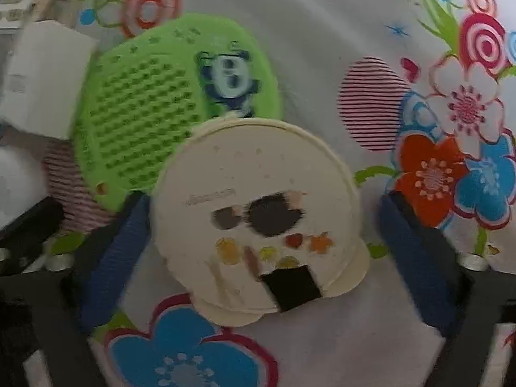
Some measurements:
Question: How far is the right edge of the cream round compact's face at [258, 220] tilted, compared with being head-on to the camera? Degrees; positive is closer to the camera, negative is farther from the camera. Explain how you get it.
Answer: Normal (right, down, forward): (-0.03, 0.21, -0.98)
Result: 1

